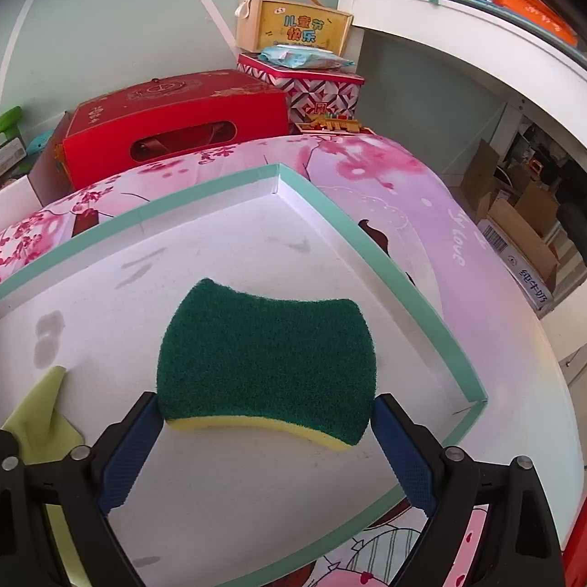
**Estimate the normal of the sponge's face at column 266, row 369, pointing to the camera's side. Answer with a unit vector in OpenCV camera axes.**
[0.12, -0.62, -0.78]

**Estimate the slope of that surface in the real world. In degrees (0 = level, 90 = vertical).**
5 degrees.

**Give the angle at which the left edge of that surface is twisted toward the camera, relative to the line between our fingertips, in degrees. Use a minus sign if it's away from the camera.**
2

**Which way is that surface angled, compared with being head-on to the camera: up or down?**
Up.

